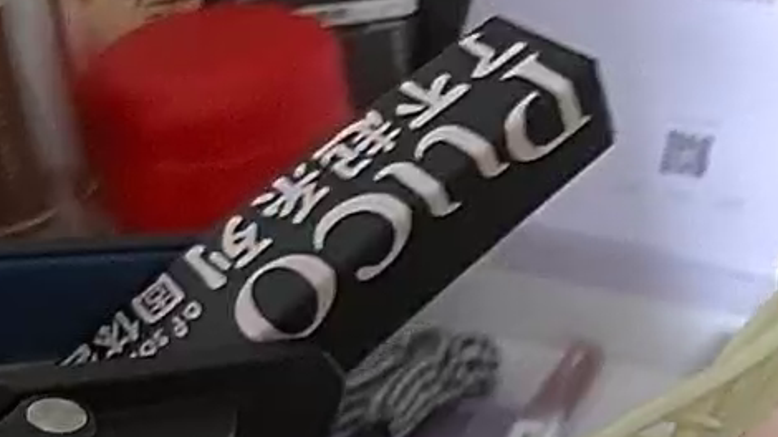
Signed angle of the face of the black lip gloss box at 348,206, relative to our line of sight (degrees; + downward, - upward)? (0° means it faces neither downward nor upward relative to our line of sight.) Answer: -45
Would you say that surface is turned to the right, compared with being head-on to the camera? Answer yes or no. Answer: No
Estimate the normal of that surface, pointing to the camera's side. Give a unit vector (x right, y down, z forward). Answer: [-0.30, -0.67, -0.68]
